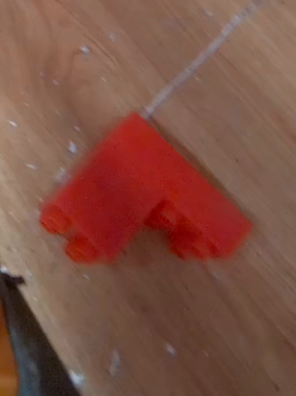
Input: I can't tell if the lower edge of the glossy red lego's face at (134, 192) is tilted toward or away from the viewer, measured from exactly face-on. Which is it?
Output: Toward.
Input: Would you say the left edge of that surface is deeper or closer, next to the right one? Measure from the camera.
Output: Closer.
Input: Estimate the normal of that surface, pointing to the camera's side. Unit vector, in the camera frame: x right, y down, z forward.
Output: x=0.42, y=-0.15, z=-0.89
